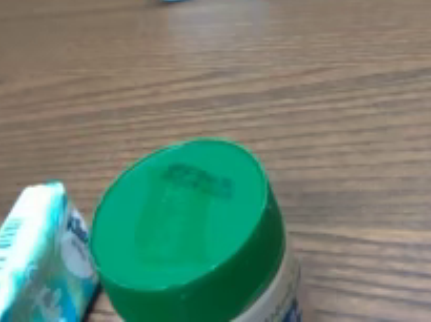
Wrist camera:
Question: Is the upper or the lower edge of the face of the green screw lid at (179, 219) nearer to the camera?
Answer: Lower

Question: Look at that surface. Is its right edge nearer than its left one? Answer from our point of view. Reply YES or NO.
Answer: YES

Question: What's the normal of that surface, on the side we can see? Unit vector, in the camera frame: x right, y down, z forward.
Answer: x=-0.28, y=-0.69, z=-0.67

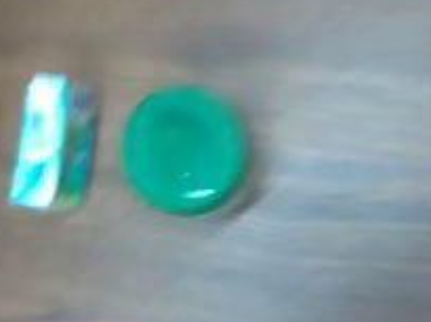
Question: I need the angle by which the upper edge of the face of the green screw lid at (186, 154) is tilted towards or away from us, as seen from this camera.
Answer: Away by 4°

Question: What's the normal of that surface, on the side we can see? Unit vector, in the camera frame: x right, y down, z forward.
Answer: x=-0.13, y=-0.06, z=-0.99

